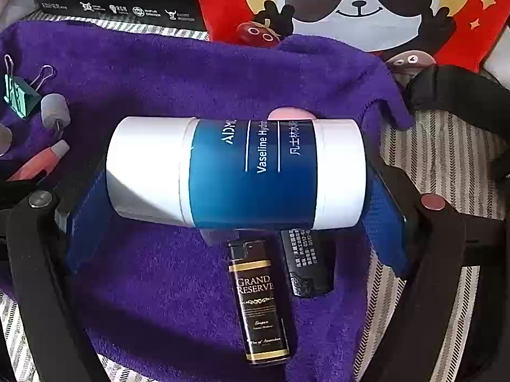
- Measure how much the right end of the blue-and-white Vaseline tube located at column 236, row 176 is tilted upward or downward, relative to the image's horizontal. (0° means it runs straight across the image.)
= 0 degrees
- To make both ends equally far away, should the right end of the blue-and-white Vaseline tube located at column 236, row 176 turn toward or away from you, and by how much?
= turn it away from me by 3 degrees
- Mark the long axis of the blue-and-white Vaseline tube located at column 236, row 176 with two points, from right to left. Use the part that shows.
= column 366, row 169 and column 106, row 169
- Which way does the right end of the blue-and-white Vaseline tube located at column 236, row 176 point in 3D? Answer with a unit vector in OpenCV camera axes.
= [1.00, -0.01, 0.00]
